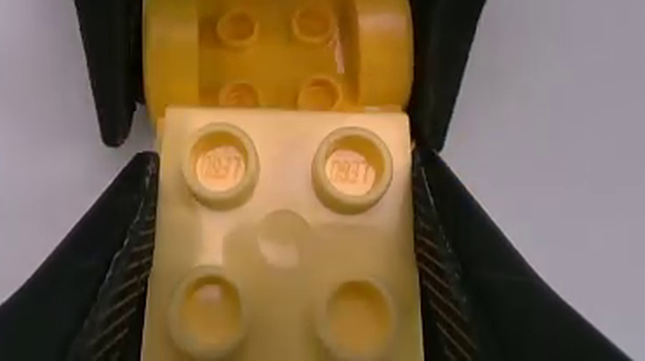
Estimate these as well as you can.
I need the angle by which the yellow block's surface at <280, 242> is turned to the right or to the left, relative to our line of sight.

0°

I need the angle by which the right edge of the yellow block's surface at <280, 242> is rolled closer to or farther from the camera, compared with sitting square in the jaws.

1° closer to the camera

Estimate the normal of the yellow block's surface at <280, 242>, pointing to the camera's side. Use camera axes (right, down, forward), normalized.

[0.05, -0.13, -0.99]

